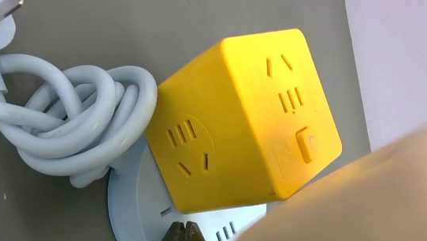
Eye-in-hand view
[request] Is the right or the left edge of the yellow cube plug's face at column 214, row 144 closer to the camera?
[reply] The right edge.
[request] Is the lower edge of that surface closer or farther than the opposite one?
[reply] Farther.
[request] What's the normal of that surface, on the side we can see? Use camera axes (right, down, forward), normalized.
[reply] x=-0.56, y=0.27, z=-0.79
